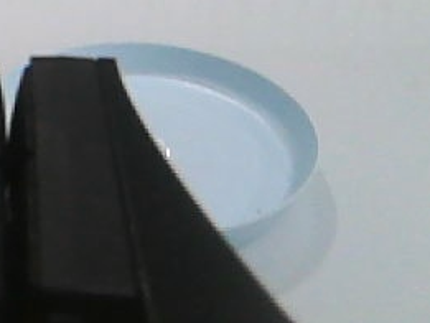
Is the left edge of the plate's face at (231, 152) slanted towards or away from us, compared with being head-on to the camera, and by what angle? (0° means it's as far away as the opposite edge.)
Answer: 7 degrees towards.
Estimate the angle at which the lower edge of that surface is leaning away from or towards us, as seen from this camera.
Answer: 57 degrees towards.
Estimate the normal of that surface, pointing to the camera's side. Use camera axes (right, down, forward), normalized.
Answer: x=0.06, y=-0.83, z=-0.55
